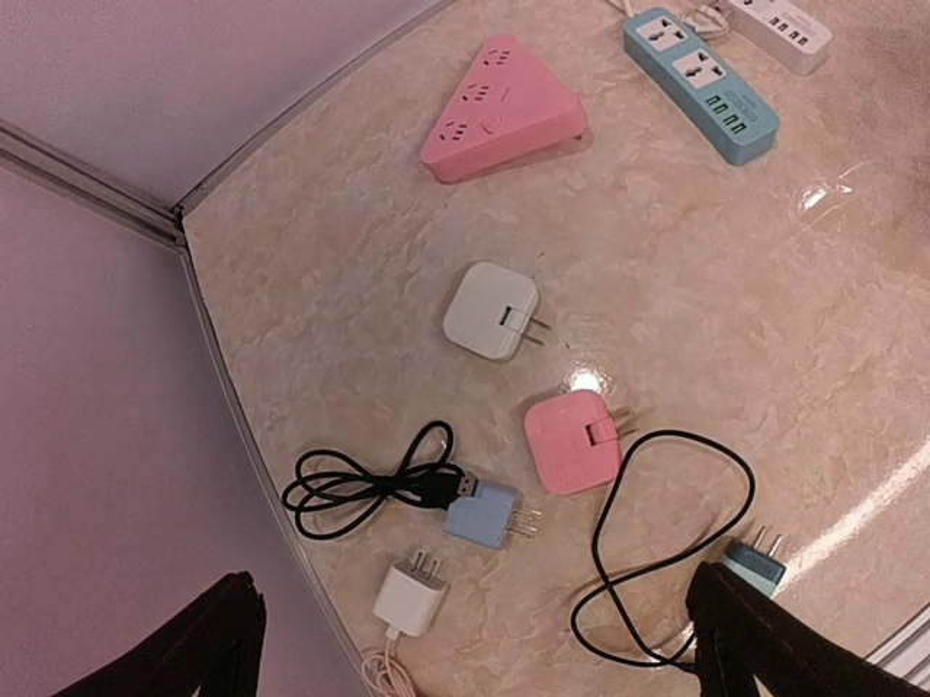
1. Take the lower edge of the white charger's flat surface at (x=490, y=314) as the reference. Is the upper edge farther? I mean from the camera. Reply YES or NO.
YES
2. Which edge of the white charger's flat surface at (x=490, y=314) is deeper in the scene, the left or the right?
left
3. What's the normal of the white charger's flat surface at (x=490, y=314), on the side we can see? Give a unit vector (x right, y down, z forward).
[-0.29, -0.16, -0.94]
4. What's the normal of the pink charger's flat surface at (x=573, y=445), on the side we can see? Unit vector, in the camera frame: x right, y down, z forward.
[-0.31, -0.19, -0.93]
